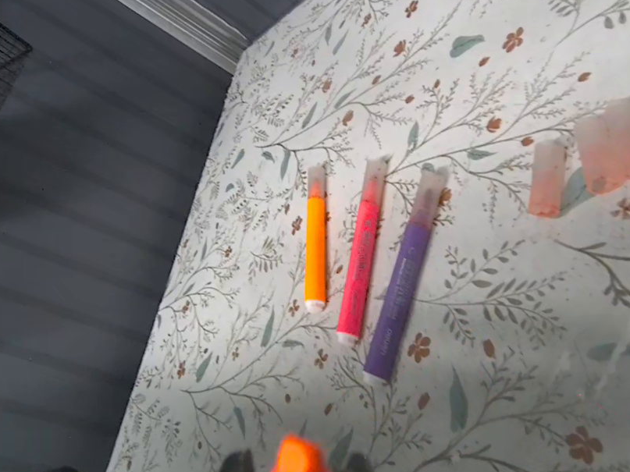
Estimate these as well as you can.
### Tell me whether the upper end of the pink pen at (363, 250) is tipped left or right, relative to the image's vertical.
right

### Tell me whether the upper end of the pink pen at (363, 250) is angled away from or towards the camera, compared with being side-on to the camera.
away

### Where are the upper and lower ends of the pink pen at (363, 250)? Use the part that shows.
(378, 158) and (347, 345)

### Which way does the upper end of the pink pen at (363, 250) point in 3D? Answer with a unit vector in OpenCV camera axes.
(0.21, -0.92, 0.35)

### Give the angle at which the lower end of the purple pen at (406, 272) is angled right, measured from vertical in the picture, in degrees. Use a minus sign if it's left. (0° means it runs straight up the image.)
-16

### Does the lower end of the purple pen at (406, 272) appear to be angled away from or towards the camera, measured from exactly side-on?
towards

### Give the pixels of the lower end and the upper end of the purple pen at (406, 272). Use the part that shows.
(376, 378) and (435, 170)

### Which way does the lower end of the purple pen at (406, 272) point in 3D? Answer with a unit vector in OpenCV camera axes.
(-0.33, 0.93, -0.18)

